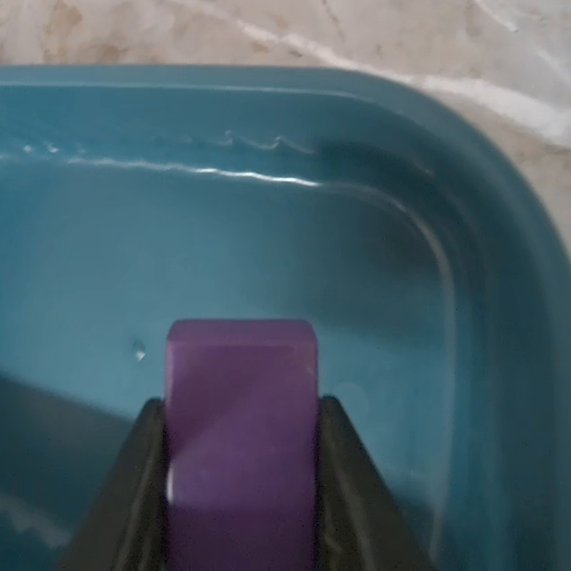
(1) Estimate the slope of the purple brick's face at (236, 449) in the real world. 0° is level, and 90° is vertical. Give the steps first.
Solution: Normal (right, down, forward): x=0.10, y=0.14, z=-0.99
Up: x=-0.25, y=0.09, z=-0.96
Result: 20 deg
